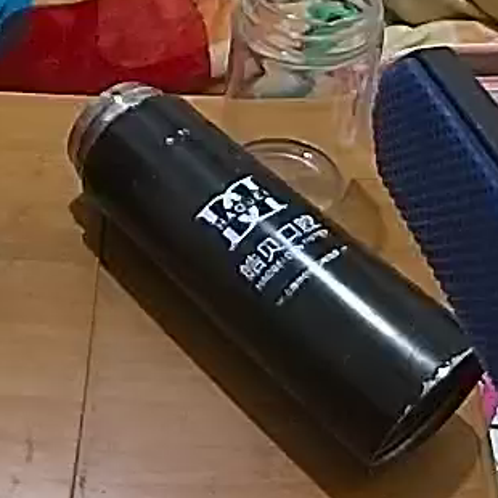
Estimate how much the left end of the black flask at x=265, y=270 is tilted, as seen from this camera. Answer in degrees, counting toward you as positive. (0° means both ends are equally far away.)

-29

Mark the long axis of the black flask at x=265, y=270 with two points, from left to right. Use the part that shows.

x=87, y=108 and x=445, y=424

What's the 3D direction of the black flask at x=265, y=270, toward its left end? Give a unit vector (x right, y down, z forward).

x=-0.64, y=-0.59, z=0.49

